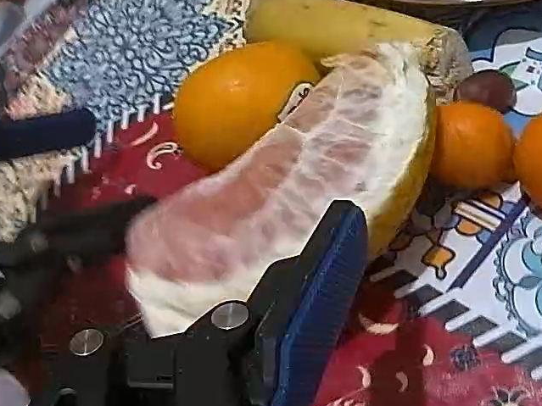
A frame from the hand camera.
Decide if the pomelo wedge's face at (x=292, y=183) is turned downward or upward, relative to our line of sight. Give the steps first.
Normal (right, down, forward): [-0.39, -0.46, -0.80]
Result: Upward
